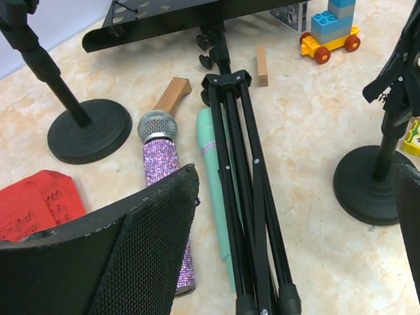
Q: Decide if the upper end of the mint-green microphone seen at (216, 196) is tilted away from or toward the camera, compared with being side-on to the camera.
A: away from the camera
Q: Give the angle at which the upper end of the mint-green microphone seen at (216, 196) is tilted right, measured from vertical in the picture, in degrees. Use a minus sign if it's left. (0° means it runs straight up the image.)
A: -10
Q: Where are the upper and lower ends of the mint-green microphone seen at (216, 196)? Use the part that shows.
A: (201, 108) and (232, 291)
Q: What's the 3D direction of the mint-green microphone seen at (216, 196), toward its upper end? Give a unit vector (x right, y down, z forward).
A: x=-0.15, y=-0.85, z=0.50
